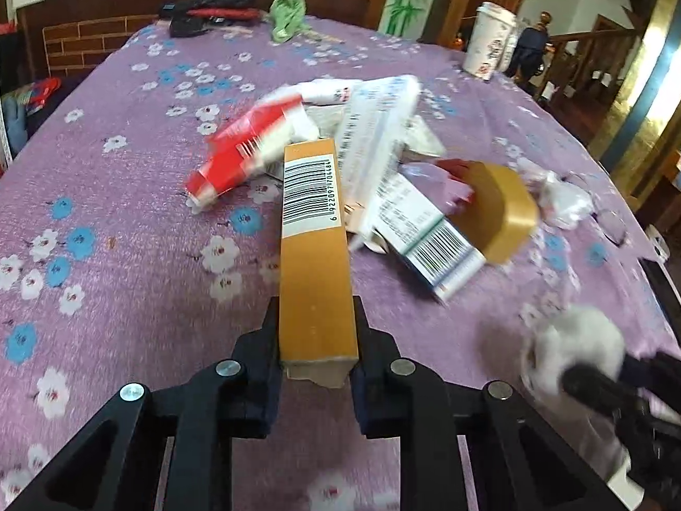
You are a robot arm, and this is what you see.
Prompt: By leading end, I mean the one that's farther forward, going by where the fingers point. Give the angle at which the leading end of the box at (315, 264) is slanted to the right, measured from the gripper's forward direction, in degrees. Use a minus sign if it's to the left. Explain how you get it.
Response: Ends: upper (313, 139); lower (317, 388)
Axis, lower to upper (right, down, forward): (-0.06, -0.84, 0.55)
Fingers: (-0.09, -0.36, 0.93)
Result: -1

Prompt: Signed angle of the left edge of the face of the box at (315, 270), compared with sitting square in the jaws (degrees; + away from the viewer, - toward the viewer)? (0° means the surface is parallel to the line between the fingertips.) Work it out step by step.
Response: Normal (right, down, forward): (-0.12, -0.54, -0.83)
Line between the fingertips: (1.00, 0.00, 0.09)
Result: 12

